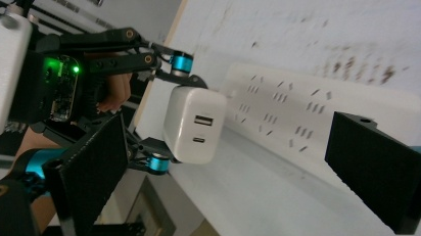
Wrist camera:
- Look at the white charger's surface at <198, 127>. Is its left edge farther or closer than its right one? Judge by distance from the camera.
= Closer.
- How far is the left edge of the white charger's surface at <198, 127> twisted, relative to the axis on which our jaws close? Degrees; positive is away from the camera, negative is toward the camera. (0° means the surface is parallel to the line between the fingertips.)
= -16
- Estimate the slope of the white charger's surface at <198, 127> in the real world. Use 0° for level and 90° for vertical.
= 72 degrees.
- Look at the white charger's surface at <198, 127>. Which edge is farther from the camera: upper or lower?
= Lower.
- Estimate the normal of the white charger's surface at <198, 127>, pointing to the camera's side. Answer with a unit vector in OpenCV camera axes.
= x=0.30, y=0.17, z=-0.94
